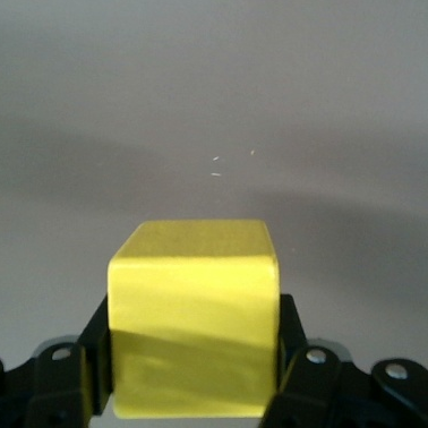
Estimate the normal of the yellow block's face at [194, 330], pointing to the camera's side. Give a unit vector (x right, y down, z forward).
(-0.04, 0.18, -0.98)
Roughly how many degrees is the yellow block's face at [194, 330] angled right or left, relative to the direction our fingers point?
0 degrees
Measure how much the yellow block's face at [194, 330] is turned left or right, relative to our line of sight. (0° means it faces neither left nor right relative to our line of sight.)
5 degrees left
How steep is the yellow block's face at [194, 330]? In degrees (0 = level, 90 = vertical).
13 degrees
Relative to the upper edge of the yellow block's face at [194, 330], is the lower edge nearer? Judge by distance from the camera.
nope
